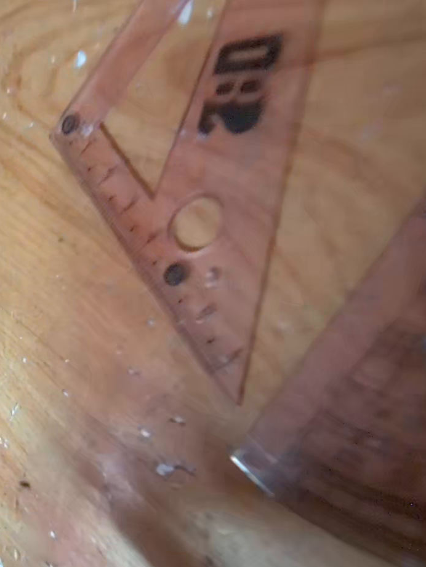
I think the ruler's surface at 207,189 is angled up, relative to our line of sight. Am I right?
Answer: yes
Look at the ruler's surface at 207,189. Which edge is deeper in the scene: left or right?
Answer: left
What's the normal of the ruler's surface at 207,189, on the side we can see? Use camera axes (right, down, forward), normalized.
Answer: (-0.37, -0.08, -0.92)
